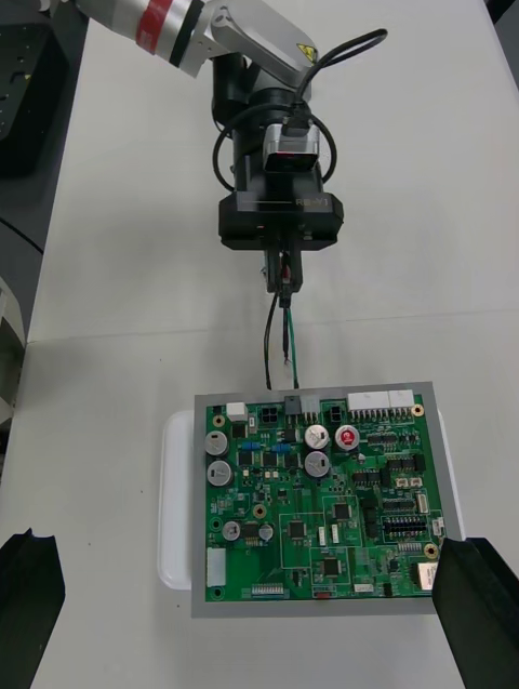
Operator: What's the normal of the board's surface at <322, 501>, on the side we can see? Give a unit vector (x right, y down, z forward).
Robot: [-0.08, -0.34, -0.94]
